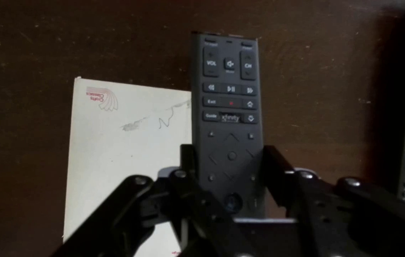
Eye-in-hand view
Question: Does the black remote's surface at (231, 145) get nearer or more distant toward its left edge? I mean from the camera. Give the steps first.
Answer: Normal (right, down, forward): x=0.29, y=-0.15, z=-0.95
Result: Nearer

